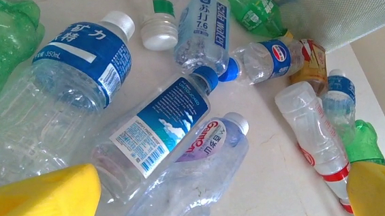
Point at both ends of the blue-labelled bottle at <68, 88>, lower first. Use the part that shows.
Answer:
<2, 183> and <121, 11>
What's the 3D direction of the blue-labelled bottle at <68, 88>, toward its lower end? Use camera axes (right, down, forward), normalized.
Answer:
(-0.30, 0.84, -0.44)
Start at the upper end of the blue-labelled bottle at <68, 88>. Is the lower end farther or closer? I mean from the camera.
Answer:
closer
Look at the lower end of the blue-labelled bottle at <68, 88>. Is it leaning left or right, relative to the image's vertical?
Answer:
left
